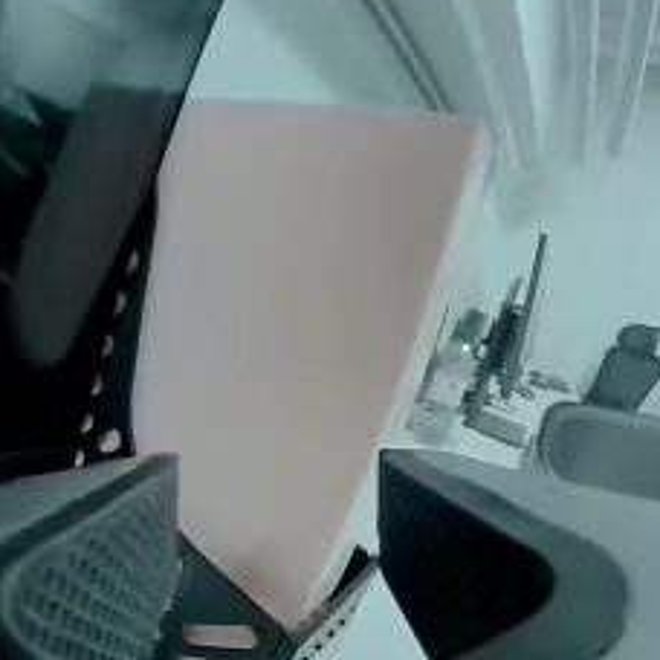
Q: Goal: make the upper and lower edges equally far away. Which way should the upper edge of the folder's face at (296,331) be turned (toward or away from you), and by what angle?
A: Turn it 2° toward me
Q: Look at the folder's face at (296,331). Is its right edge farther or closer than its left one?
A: Closer
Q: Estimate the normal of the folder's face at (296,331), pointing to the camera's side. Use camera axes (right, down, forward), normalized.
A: (-0.38, -0.03, -0.92)
